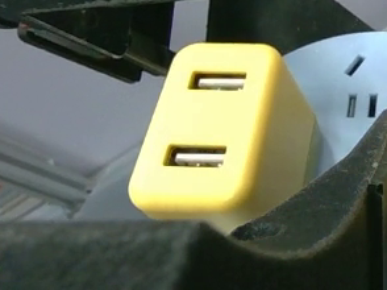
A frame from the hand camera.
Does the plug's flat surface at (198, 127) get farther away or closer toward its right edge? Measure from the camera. Closer
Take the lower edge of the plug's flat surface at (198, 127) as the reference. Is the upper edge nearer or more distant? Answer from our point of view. More distant
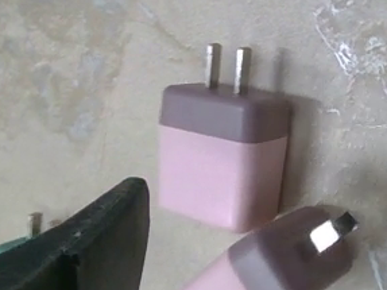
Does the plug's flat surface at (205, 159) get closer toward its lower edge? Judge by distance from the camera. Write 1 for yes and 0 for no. 0
